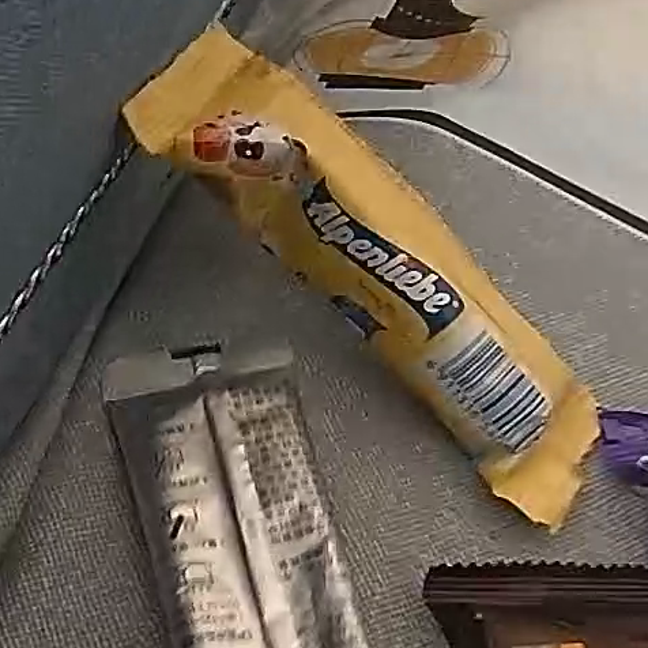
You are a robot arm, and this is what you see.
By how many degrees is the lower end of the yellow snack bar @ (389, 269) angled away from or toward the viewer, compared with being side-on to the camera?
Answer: 8 deg away from the viewer
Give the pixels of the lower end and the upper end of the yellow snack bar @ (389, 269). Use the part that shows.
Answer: (591, 495) and (177, 53)
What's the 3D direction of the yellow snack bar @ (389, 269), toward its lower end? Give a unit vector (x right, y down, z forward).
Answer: (0.69, 0.72, 0.12)
